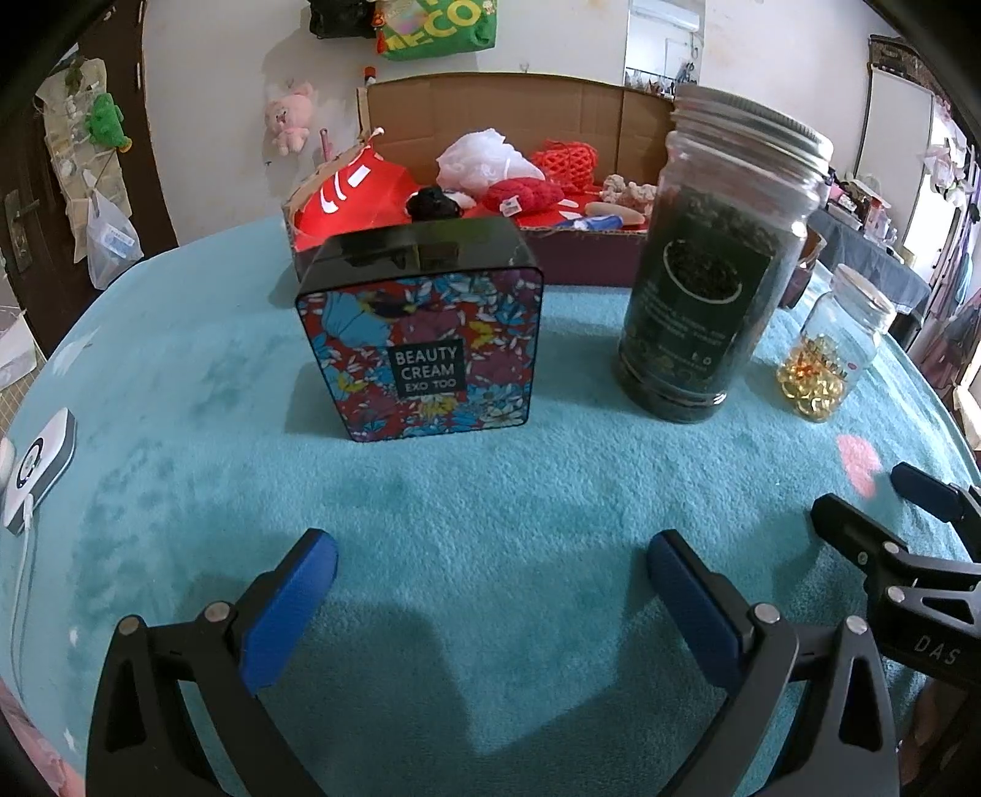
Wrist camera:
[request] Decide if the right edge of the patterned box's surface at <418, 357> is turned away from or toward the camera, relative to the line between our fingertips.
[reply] away
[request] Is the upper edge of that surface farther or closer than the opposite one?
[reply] closer
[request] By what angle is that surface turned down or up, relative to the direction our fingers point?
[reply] down by 36°
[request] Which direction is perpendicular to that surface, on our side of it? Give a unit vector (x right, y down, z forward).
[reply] [0.14, 0.72, -0.68]
